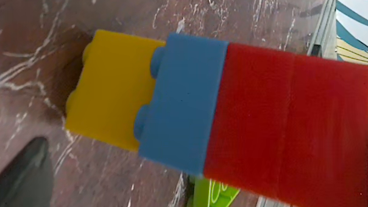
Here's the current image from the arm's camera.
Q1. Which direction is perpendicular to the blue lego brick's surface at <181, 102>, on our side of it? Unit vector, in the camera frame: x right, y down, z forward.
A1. x=-0.43, y=-0.14, z=-0.89

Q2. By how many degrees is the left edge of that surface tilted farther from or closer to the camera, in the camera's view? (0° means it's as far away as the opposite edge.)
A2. 26 degrees farther

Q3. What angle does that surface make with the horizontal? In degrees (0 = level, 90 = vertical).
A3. 88 degrees

